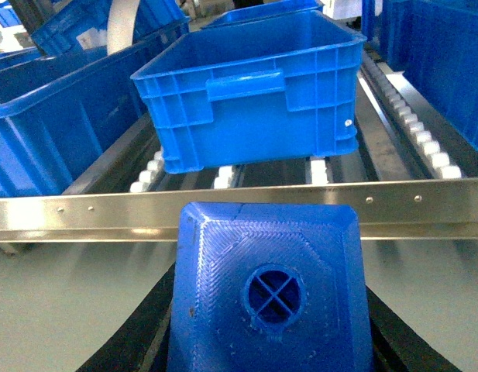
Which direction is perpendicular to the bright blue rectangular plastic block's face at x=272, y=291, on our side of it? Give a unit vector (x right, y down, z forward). [-0.02, -0.17, -0.99]
